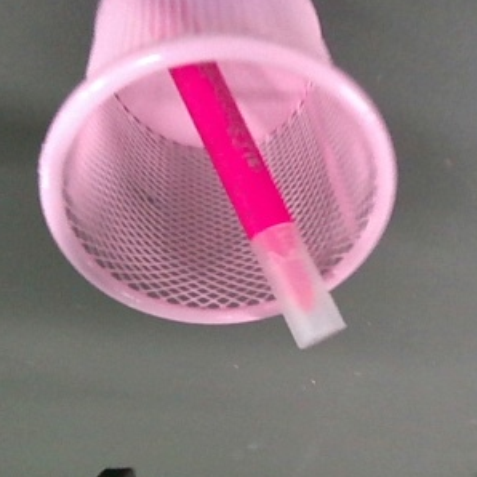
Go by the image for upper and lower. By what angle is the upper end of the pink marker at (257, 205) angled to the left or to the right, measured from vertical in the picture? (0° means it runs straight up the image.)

to the left by 25°

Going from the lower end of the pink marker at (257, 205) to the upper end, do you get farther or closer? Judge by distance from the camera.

farther

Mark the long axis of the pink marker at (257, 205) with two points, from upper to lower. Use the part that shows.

(191, 61) and (319, 340)

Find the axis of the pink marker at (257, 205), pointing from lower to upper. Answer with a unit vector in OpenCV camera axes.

[-0.40, -0.89, 0.20]

